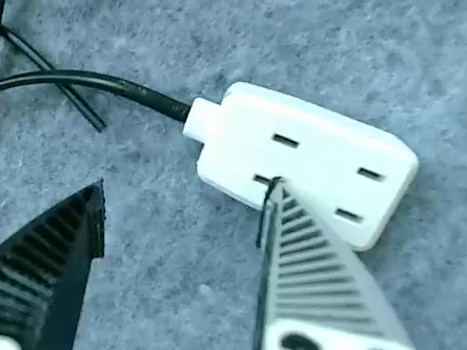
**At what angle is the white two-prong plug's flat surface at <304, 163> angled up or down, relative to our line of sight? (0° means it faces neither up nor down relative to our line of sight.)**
16 degrees down

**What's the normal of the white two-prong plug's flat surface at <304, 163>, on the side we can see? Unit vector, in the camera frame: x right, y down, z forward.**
(-0.03, 0.30, -0.95)

